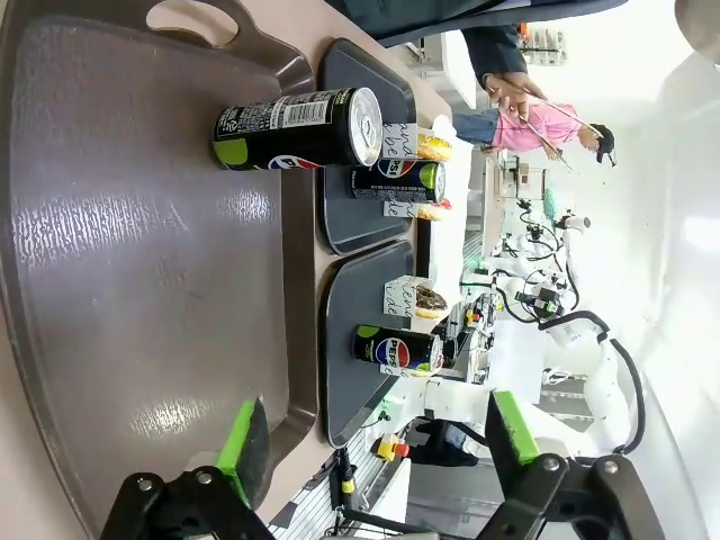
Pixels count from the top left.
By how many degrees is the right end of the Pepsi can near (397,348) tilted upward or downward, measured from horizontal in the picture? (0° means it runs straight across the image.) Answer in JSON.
{"direction": "down", "degrees": 6}
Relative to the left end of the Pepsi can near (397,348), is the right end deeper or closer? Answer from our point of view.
Closer.
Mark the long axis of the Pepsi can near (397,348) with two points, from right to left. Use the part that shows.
(442,353) and (352,343)
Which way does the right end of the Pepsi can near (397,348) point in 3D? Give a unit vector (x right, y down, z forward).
(0.91, 0.04, -0.41)
